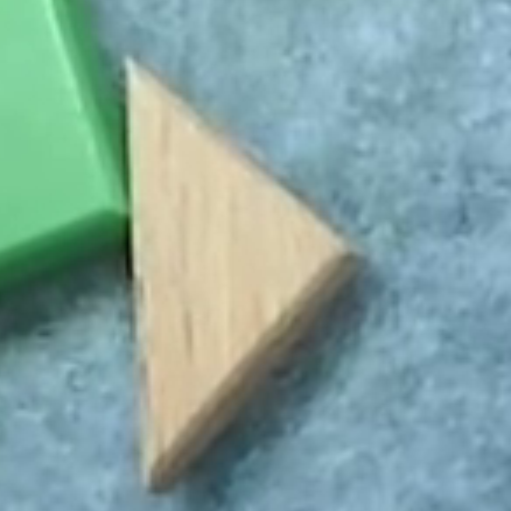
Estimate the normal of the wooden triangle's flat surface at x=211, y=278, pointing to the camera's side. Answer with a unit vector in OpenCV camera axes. x=-0.37, y=-0.15, z=-0.92
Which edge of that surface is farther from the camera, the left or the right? left
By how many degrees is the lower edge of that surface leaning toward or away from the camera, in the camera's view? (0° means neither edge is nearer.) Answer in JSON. {"direction": "toward", "degrees": 8}
